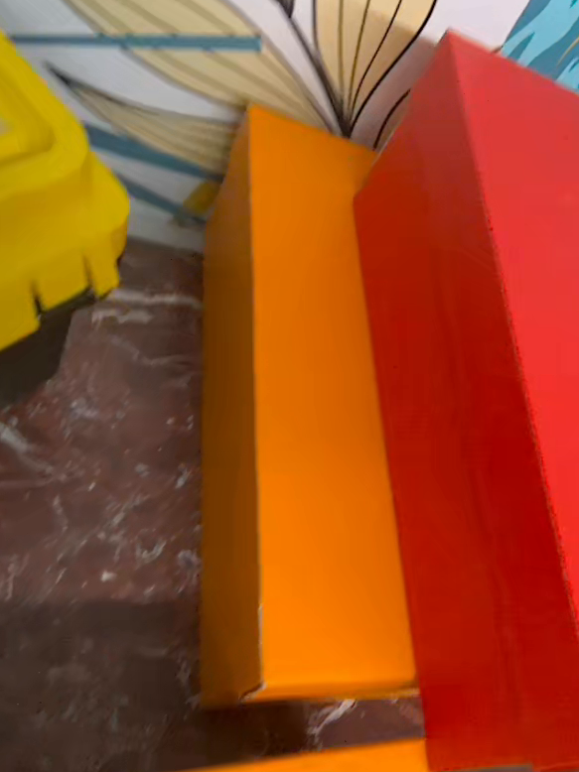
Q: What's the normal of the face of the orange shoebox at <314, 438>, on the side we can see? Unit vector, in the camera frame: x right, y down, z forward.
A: (0.37, -0.47, -0.80)
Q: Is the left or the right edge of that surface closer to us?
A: Left
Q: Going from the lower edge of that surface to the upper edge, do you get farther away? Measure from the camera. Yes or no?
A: Yes
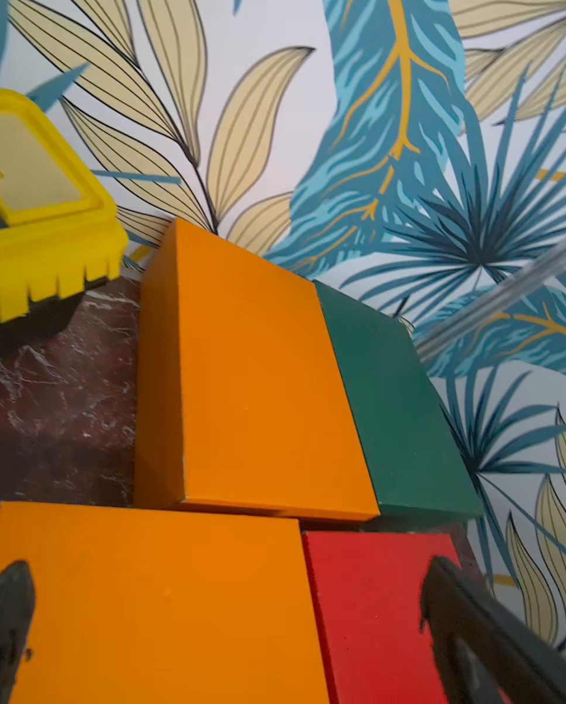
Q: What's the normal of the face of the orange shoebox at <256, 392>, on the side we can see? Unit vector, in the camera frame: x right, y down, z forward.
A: (0.64, -0.52, -0.57)
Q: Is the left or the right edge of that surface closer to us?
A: Left
